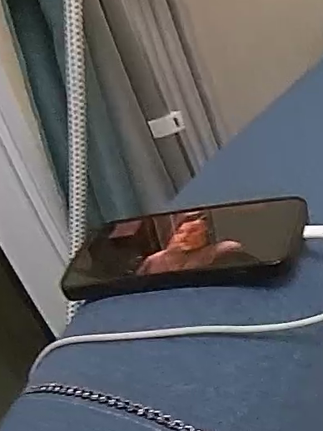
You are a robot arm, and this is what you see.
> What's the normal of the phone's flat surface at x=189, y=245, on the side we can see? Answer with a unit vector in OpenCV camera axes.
[-0.32, -0.83, -0.46]
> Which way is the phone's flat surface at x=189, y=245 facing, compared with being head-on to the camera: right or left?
Left.
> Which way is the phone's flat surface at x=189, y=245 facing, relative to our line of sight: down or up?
Up.
